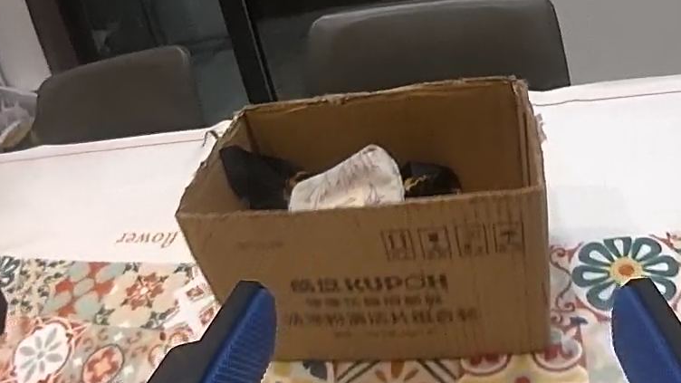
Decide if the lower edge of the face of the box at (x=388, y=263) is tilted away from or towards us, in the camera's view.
away
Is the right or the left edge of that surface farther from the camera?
left
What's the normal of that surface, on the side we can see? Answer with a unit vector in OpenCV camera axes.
[-0.19, 0.61, -0.77]
